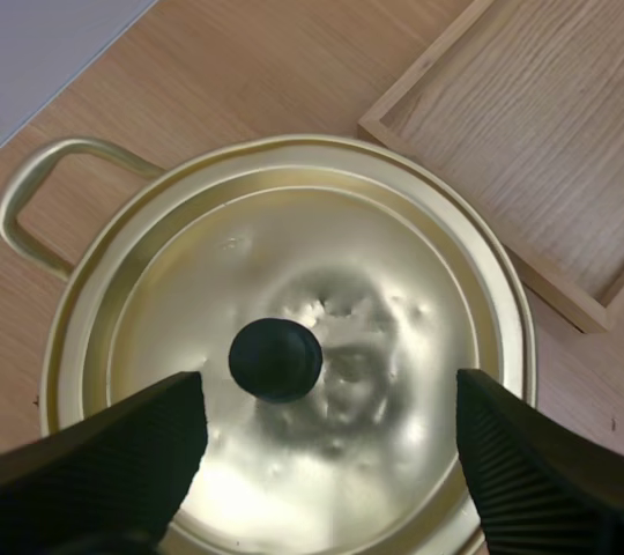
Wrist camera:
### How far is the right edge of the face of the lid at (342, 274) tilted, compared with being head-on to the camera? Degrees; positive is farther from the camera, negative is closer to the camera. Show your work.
Normal (right, down, forward): (-0.14, -0.13, -0.98)
Result: -4

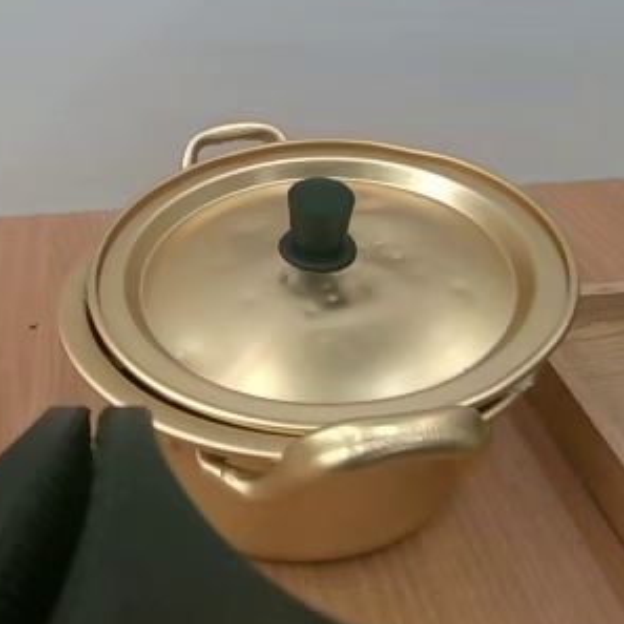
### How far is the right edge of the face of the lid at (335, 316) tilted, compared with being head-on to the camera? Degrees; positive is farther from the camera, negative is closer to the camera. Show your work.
Normal (right, down, forward): (0.03, -0.82, -0.58)
Result: 5

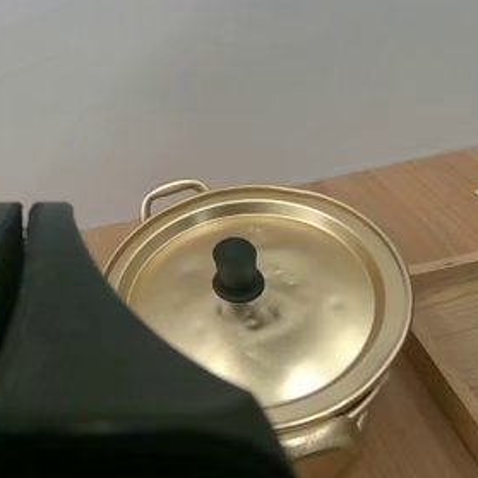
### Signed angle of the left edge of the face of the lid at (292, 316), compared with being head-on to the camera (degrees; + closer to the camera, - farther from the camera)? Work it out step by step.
Normal (right, down, forward): (-0.10, -0.78, -0.62)
Result: -4

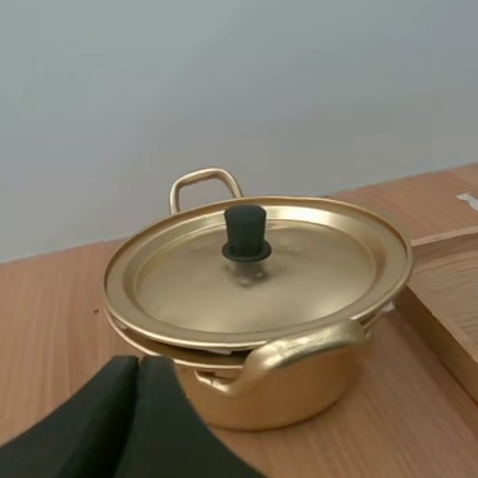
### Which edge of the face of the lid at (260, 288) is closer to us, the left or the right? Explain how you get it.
Normal (right, down, forward): (-0.12, -0.87, -0.48)
Result: right

